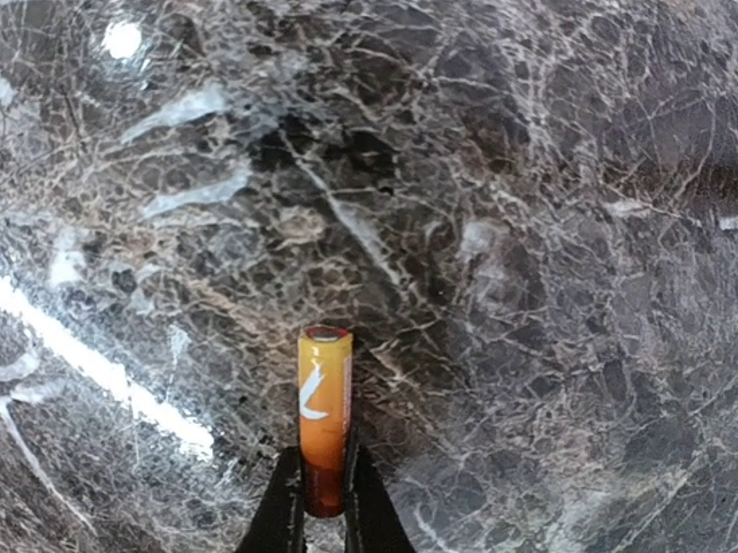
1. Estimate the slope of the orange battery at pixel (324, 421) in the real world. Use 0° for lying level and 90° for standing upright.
1 degree
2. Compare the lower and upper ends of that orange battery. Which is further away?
lower
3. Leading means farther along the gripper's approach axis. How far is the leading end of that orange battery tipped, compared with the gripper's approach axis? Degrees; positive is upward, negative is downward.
70
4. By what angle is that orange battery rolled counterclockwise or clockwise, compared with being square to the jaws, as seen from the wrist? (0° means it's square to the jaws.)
0 degrees
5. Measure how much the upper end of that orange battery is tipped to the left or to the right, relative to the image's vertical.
0 degrees
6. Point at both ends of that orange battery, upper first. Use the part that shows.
(324, 326) and (324, 516)
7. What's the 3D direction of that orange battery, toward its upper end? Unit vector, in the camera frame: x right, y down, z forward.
x=0.01, y=-0.98, z=-0.20
